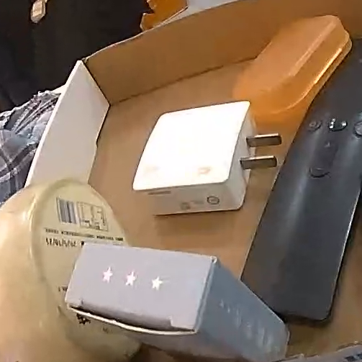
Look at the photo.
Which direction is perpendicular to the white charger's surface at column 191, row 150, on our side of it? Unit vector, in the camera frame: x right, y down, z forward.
x=-0.42, y=-0.58, z=-0.70
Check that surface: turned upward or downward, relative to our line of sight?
up
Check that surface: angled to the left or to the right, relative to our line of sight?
left
